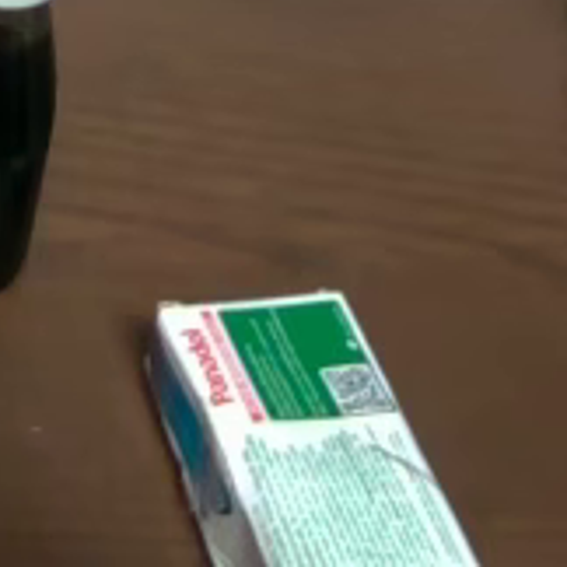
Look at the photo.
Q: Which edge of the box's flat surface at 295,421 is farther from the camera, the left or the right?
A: right
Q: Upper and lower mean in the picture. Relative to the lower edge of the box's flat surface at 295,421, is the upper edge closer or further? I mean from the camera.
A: further
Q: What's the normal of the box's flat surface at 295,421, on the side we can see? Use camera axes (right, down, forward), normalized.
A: (0.22, -0.69, -0.69)
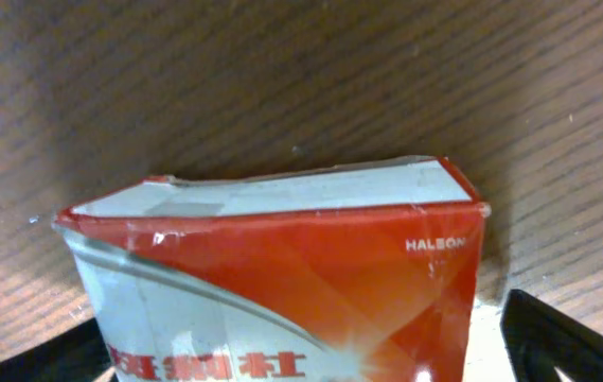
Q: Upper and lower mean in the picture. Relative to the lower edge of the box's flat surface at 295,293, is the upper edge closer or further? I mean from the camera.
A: closer
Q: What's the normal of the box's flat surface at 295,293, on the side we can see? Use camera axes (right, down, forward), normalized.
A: (-0.10, 0.29, -0.95)
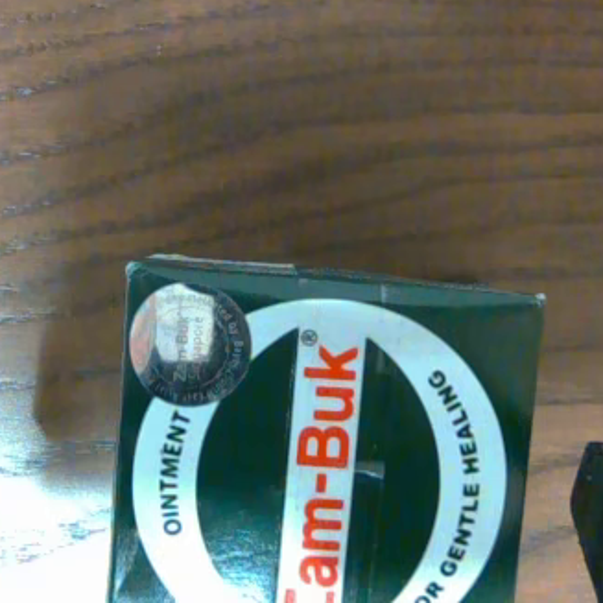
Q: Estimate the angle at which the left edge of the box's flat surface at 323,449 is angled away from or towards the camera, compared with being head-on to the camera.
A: towards by 6°
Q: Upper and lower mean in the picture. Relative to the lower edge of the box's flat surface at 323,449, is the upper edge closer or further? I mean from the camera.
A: closer
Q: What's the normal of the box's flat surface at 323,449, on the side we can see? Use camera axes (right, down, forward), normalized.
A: (0.07, 0.12, -0.99)
